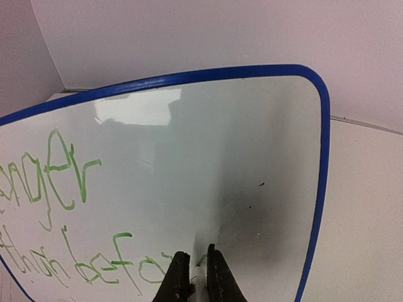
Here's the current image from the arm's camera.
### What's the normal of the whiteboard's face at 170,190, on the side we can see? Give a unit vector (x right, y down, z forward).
(0.00, 0.28, -0.96)

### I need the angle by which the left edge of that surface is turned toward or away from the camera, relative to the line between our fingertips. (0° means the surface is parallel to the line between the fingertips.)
1° away from the camera

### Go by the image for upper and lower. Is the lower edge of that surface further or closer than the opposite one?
further

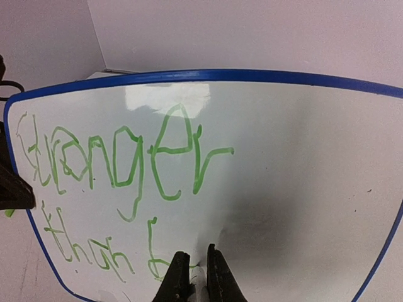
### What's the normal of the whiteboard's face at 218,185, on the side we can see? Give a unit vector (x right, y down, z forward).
(-0.12, 0.28, -0.95)

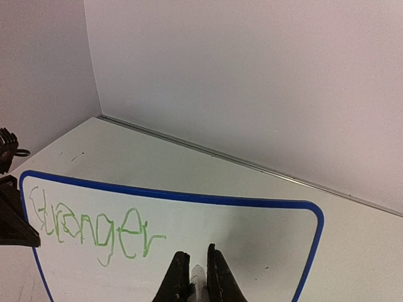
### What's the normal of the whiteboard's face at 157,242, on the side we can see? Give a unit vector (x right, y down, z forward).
(-0.09, 0.11, -0.99)

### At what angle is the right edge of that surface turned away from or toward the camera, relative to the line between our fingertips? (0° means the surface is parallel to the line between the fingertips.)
7° toward the camera

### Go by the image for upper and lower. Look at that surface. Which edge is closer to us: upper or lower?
the upper edge

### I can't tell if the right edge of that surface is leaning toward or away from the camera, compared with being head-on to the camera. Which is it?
toward the camera

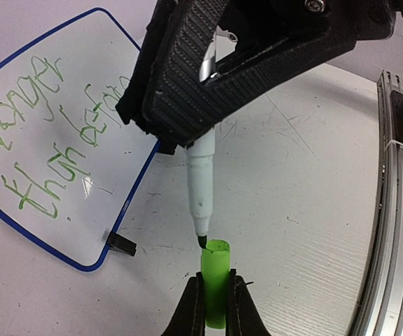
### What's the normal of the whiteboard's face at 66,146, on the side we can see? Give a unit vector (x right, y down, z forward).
(0.81, -0.23, -0.53)

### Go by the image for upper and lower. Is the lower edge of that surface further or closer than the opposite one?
closer

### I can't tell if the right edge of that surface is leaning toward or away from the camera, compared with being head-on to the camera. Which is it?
away from the camera

